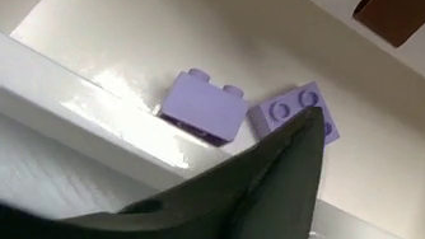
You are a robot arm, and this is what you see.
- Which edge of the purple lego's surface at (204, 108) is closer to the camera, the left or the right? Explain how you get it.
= Normal (right, down, forward): [0.24, -0.17, -0.96]
Result: The left edge.
